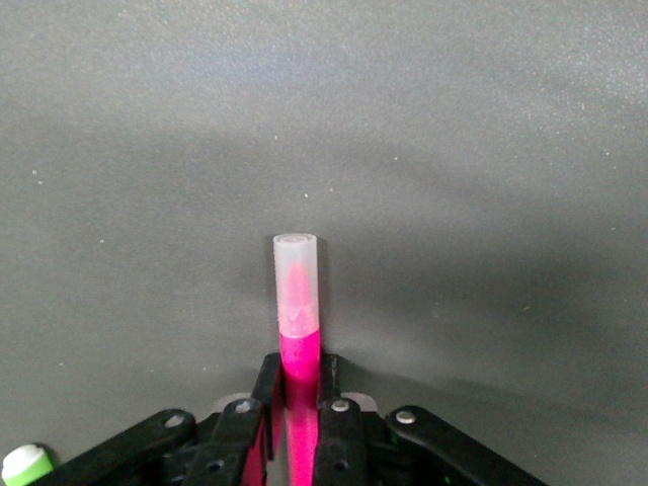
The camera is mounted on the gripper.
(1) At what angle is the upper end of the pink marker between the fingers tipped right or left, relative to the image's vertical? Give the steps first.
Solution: Ends: upper (295, 234); lower (304, 485)
Result: 2° left
